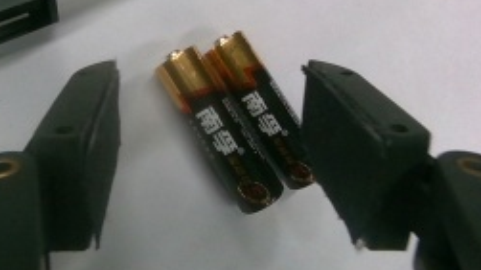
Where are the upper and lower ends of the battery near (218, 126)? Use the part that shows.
(173, 52) and (266, 206)
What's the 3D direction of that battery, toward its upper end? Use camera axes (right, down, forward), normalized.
(-0.51, -0.85, -0.11)
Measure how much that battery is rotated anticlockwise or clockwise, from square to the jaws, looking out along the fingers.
33° anticlockwise.
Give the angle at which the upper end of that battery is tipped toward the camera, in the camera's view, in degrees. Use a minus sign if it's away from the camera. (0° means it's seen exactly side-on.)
4
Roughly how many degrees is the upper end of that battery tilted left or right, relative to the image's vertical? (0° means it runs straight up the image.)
31° left.
